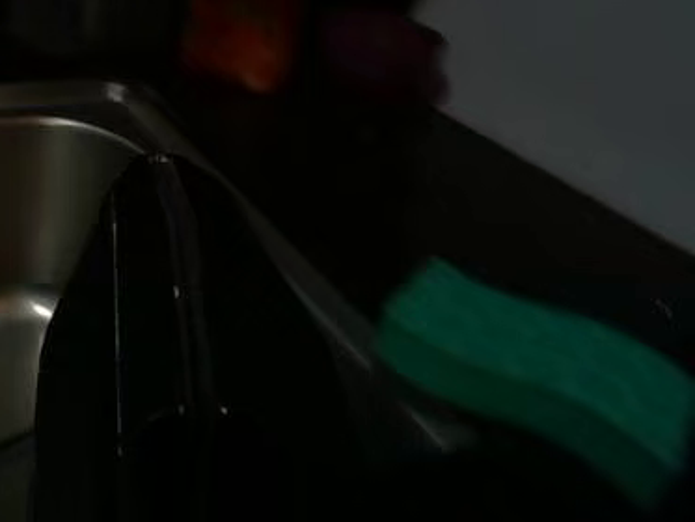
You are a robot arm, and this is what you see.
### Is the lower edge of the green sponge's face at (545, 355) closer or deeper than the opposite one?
closer

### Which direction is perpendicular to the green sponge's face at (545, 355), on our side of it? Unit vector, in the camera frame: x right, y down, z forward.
[0.22, -0.79, -0.58]

